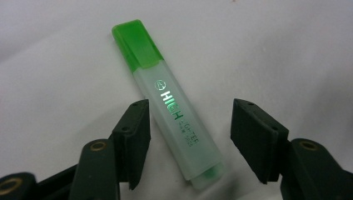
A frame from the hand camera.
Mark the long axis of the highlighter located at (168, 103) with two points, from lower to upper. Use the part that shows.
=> (211, 184) and (125, 21)
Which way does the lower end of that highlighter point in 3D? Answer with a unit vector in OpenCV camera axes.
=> [0.46, 0.84, -0.28]
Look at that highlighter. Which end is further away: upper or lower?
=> the upper end
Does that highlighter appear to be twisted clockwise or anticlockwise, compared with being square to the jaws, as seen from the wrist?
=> anticlockwise
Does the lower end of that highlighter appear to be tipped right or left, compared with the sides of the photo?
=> right
